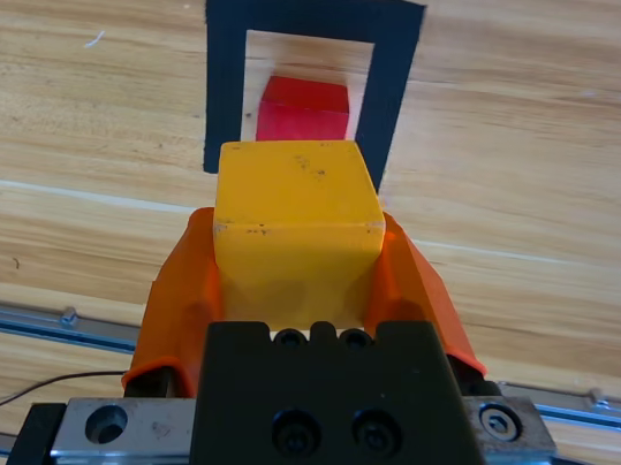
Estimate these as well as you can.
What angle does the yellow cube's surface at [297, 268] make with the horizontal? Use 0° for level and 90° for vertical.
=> 9 deg
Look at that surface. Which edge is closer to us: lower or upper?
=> the upper edge
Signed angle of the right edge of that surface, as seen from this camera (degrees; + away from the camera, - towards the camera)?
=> 6
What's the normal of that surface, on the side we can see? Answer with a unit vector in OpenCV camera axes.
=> x=0.11, y=0.60, z=-0.79
